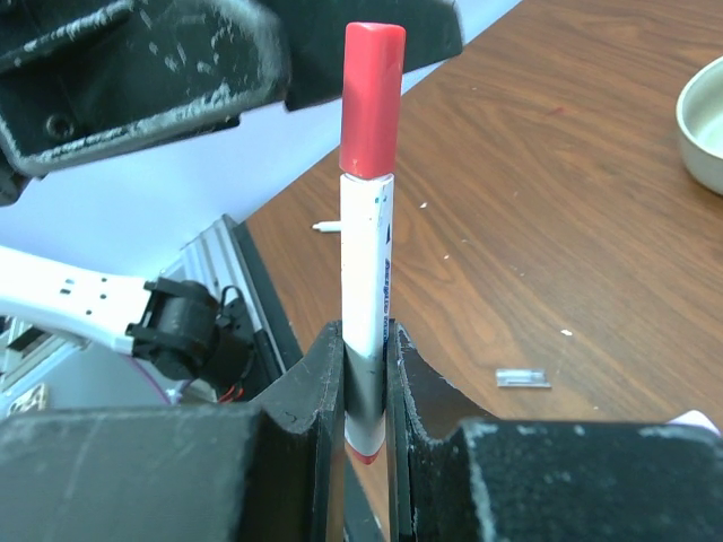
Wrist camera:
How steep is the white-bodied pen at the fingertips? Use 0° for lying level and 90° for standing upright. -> 51°
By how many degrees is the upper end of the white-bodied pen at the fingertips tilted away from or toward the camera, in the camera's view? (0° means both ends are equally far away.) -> Toward by 29°
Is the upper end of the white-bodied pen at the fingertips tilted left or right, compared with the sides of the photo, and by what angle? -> Right by 1°
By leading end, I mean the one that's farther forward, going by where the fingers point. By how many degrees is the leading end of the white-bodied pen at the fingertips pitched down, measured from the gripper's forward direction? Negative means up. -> -67
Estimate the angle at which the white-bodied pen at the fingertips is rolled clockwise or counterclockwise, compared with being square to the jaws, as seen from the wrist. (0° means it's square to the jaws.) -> Clockwise by 1°
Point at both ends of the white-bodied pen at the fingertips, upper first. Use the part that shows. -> (369, 23) and (364, 463)
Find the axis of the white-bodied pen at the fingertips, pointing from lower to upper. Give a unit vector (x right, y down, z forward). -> (0.00, -0.90, -0.44)
